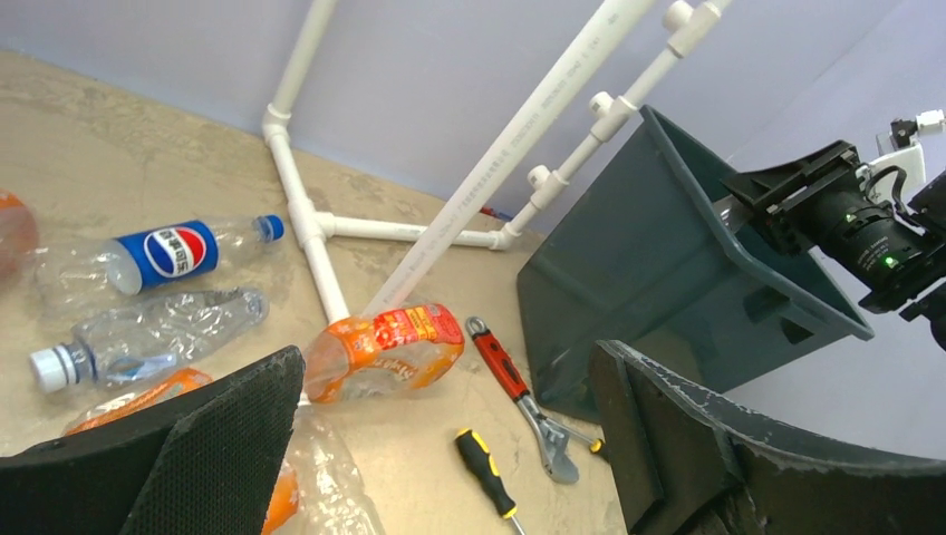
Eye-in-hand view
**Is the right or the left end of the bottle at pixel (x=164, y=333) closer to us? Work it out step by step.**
Ends: right (x=266, y=299); left (x=35, y=377)
Axis, left to right (right, down, forward): [0.57, -0.25, 0.79]
Result: left

